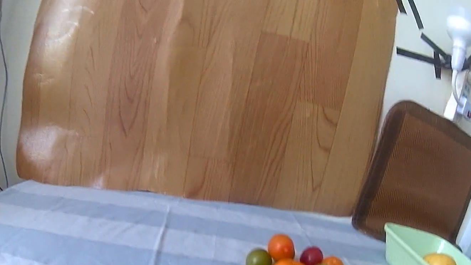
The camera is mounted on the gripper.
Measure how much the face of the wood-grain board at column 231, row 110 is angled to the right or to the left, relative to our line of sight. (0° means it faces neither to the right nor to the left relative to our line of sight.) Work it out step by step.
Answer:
Normal (right, down, forward): [0.03, 0.09, -1.00]
Result: right by 1 deg
